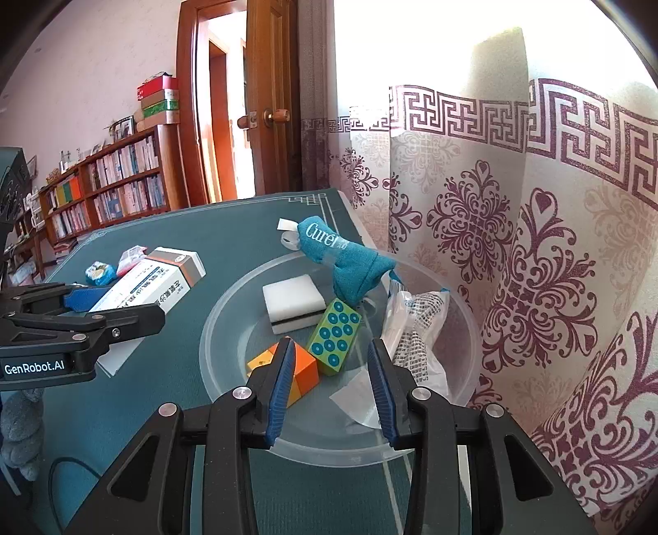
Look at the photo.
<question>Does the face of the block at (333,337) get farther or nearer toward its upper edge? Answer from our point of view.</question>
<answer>farther</answer>
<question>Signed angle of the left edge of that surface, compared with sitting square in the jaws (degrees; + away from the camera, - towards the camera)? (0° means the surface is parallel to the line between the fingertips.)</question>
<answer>-28</answer>
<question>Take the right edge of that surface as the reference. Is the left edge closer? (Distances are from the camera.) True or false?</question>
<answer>true</answer>
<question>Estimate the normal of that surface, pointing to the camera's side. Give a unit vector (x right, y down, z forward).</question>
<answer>[0.47, -0.55, -0.69]</answer>
